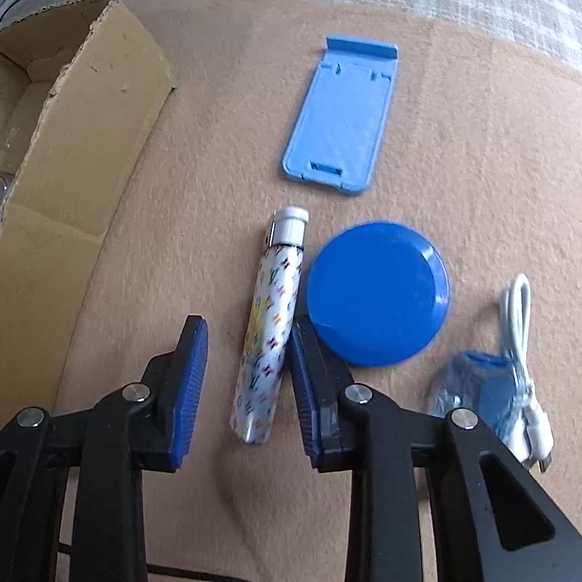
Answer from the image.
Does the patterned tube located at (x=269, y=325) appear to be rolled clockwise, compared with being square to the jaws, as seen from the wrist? yep
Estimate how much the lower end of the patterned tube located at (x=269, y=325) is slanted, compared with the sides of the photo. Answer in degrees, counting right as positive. -10
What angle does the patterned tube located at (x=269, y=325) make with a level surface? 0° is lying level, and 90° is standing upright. 4°
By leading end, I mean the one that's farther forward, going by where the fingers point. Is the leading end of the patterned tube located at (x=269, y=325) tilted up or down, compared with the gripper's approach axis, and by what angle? 57° up
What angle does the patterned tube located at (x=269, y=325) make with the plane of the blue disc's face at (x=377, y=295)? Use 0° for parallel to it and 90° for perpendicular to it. 5°
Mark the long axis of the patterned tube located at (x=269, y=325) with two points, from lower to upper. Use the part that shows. (x=246, y=442) and (x=289, y=205)
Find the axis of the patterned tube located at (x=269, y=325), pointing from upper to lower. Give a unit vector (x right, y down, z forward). [-0.15, 0.97, -0.17]
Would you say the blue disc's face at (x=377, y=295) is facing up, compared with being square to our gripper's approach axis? yep
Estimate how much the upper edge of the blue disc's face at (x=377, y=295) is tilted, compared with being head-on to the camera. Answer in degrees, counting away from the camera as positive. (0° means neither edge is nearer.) 5
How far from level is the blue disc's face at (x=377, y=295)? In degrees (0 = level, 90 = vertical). 2°
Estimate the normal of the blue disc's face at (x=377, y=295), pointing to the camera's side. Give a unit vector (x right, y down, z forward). [-0.17, -0.11, -0.98]
